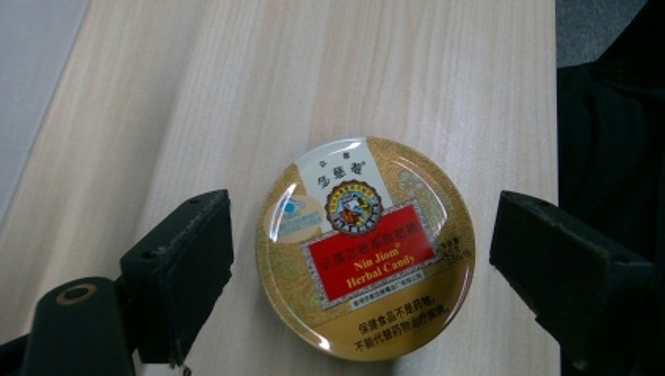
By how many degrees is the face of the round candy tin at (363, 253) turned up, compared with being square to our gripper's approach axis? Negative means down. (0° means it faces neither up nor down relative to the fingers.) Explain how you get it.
Normal (right, down, forward): x=0.06, y=-0.21, z=-0.98
Fingers: x=0.00, y=-0.32, z=0.95
Result: 31

